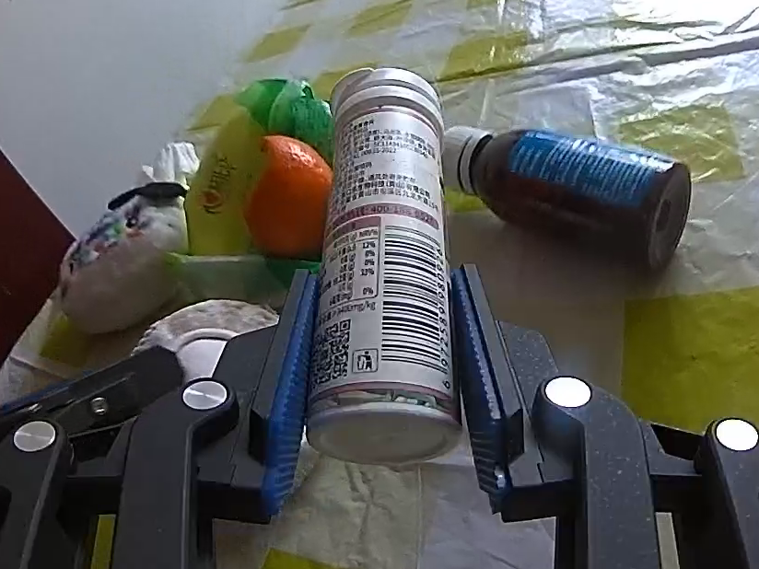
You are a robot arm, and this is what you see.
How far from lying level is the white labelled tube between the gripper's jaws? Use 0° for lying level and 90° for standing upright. 4°
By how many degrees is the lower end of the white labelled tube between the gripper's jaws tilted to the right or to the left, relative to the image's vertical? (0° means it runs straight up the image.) left by 2°
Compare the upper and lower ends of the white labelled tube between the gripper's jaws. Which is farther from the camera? upper
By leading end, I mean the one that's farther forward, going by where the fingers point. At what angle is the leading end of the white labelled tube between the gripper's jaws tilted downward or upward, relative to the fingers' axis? up by 26°
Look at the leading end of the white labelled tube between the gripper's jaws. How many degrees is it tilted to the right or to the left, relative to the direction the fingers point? right by 2°
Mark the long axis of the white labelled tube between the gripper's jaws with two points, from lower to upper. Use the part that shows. (378, 465) and (390, 67)
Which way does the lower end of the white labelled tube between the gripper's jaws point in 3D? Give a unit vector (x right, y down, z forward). (-0.03, 0.82, -0.58)
